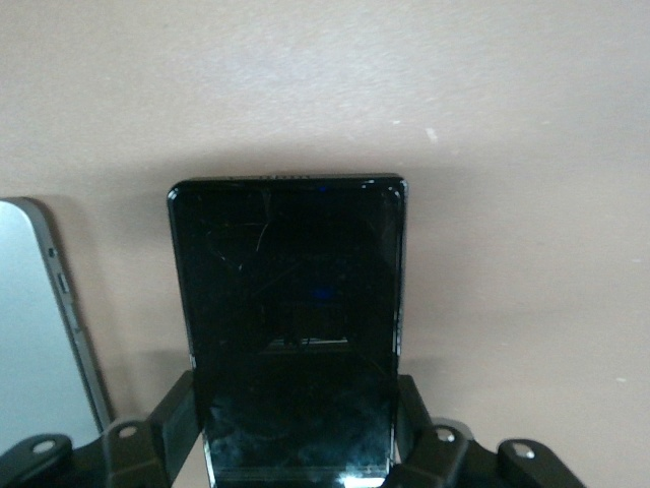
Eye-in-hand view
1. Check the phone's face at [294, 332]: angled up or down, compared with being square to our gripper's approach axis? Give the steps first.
Normal (right, down, forward): (0.00, 0.28, -0.96)
Fingers: (0.00, -0.11, 0.99)
Result: down
